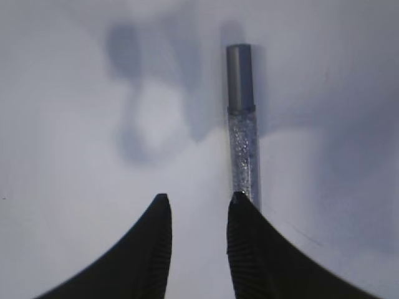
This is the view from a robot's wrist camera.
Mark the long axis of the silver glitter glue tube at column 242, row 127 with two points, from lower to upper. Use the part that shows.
column 247, row 209 and column 238, row 44
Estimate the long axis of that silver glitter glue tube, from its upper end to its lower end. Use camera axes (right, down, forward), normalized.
(0.10, 0.92, 0.38)
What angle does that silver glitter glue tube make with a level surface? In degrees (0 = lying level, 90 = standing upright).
1°
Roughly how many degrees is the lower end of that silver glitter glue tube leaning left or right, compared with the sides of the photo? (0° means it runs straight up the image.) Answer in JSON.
{"direction": "right", "degrees": 3}
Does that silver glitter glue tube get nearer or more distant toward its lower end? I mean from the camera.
more distant
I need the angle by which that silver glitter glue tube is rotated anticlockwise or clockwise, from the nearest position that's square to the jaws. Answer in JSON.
{"direction": "anticlockwise", "degrees": 6}
